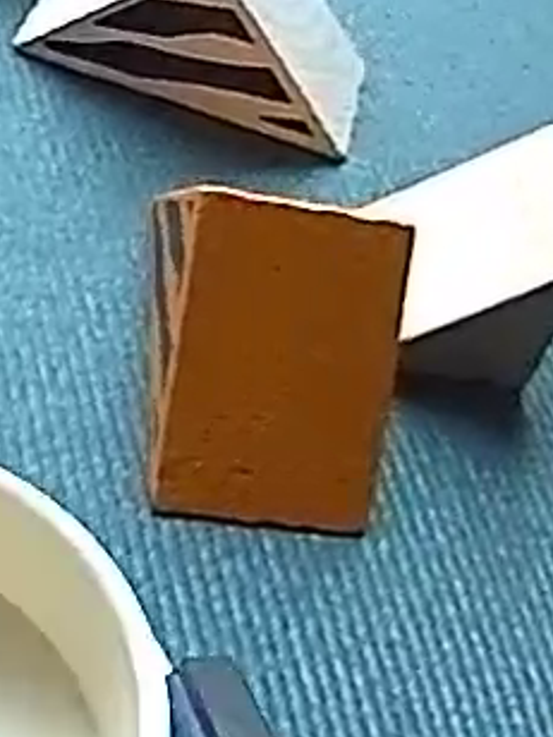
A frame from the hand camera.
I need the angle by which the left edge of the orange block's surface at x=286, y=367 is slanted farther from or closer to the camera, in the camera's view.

15 deg closer

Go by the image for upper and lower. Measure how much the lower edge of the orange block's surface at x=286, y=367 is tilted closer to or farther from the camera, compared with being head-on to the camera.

3 deg farther

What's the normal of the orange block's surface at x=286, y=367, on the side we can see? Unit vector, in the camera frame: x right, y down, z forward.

[0.25, 0.06, -0.97]

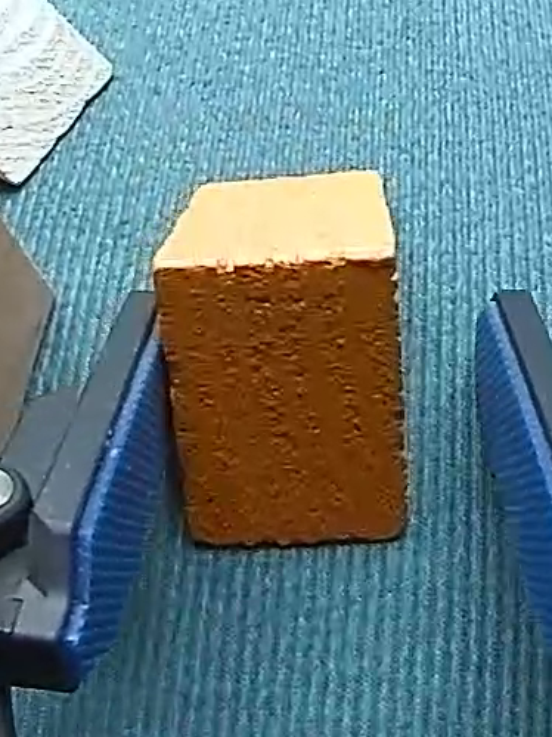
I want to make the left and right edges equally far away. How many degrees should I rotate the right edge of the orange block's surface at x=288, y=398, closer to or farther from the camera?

turn it 4 deg farther from the camera

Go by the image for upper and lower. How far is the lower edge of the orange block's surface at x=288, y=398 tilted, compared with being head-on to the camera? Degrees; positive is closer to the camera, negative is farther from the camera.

-27

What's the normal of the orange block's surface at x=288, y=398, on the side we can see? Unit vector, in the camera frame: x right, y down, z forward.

[-0.07, 0.42, -0.90]

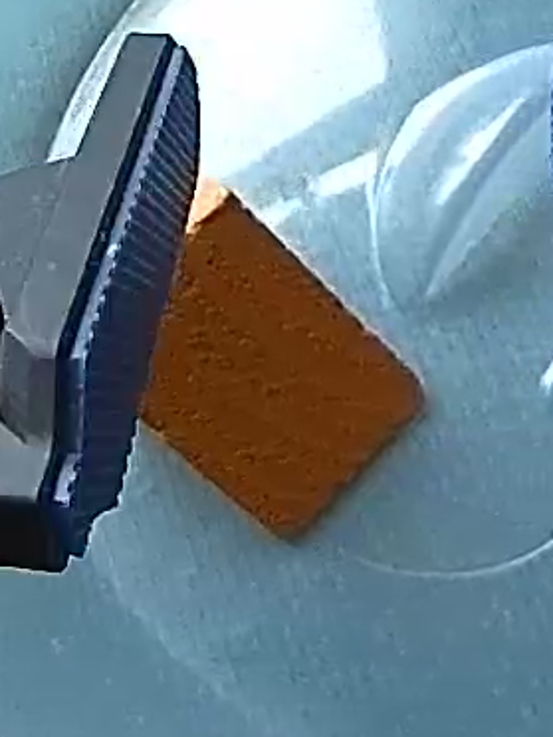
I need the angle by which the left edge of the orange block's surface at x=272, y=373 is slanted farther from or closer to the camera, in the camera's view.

22 deg closer

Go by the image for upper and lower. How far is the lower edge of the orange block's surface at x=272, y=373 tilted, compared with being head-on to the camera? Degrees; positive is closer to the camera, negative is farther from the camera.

-23

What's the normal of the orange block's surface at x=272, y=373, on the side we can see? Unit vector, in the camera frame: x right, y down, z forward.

[0.36, 0.35, -0.86]

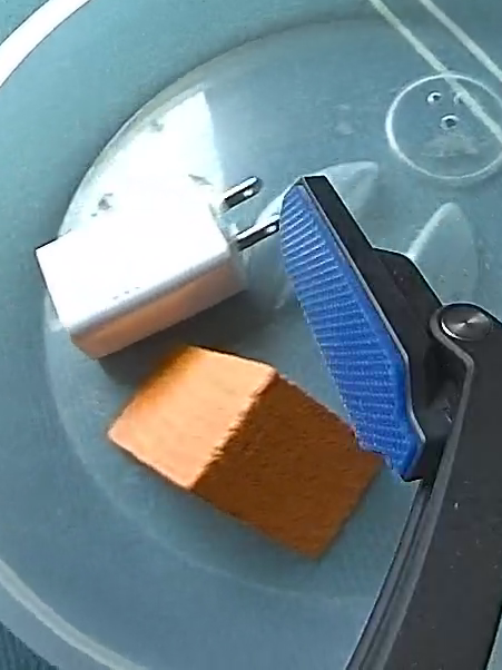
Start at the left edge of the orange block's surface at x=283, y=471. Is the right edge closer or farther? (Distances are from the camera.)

farther

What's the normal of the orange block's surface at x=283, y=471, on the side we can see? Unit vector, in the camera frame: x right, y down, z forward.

[0.52, 0.14, -0.84]

